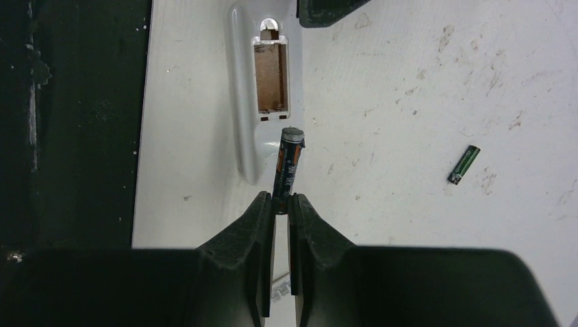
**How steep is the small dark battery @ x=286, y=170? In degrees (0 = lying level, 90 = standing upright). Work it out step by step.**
Ends: upper x=295, y=127; lower x=277, y=214
Axis, lower to upper (right, down, forward): (0.19, -0.89, -0.42)
Up: (0.27, 0.37, -0.89)
Result: 6°

